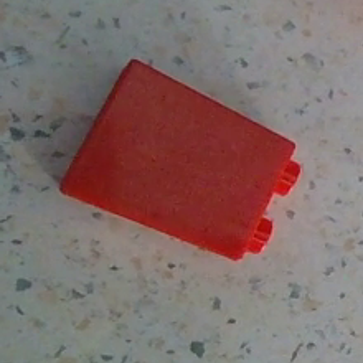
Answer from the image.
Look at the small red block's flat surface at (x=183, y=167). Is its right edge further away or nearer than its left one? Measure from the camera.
further away
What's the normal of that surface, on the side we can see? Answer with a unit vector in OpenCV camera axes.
(0.14, 0.02, -0.99)
